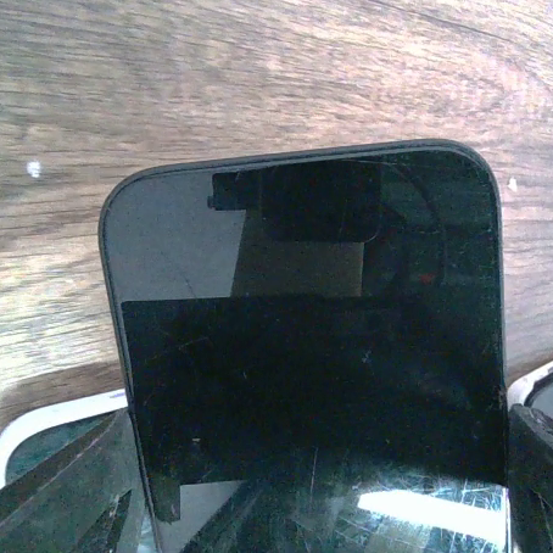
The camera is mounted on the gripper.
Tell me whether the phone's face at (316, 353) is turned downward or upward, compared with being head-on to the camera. downward
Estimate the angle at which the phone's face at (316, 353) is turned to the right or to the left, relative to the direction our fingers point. to the right by 3°
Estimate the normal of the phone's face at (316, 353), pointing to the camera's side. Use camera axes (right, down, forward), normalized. [-0.05, 0.11, -0.99]
